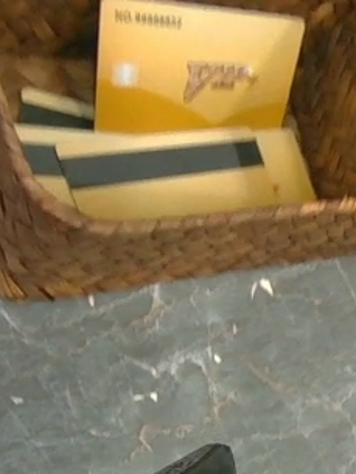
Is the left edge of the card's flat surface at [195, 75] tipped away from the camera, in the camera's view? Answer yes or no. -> No
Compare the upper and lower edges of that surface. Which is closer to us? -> Upper
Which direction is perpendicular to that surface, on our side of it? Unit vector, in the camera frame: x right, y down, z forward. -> (0.42, 0.57, -0.70)
